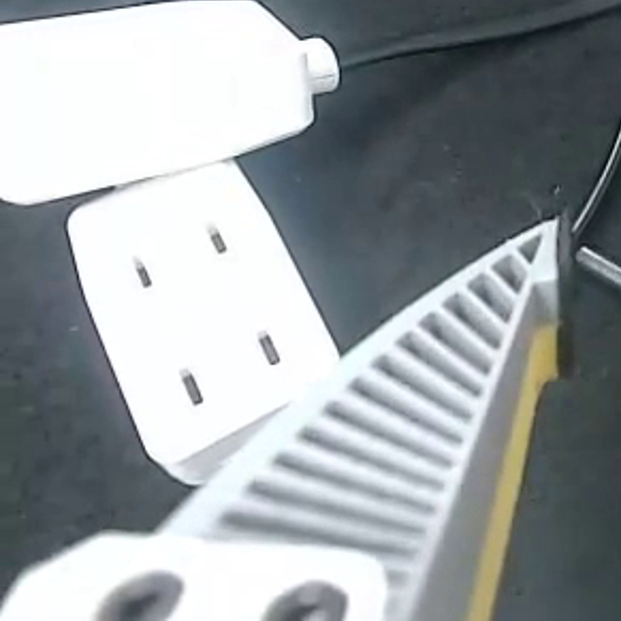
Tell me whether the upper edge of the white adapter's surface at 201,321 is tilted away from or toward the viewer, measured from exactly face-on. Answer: away
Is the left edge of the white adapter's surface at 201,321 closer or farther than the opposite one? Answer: farther
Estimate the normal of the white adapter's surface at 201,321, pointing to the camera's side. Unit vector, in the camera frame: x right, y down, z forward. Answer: (-0.17, -0.32, -0.93)
